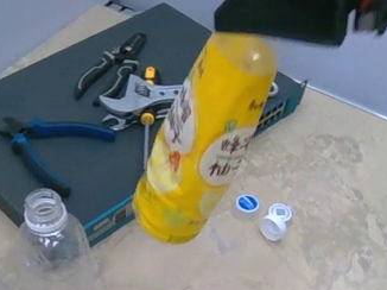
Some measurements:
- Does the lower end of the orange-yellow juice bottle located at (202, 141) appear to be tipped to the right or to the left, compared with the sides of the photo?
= left
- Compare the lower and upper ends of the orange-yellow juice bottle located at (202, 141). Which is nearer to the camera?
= upper
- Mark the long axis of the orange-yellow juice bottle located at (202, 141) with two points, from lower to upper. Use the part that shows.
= (159, 238) and (250, 32)
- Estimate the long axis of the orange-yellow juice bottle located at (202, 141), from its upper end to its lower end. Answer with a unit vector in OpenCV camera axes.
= [-0.34, 0.79, 0.51]
